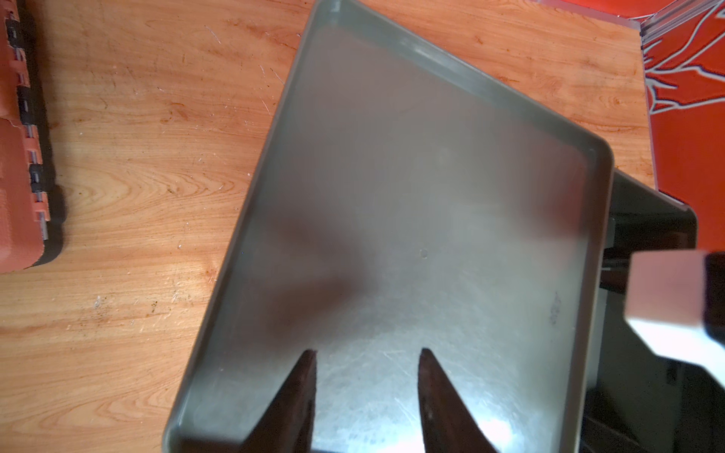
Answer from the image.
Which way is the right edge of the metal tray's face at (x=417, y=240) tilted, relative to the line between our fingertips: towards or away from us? Away
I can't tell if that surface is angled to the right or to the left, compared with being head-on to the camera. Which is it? Right
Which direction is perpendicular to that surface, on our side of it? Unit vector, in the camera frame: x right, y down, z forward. x=0.19, y=-0.03, z=-0.98
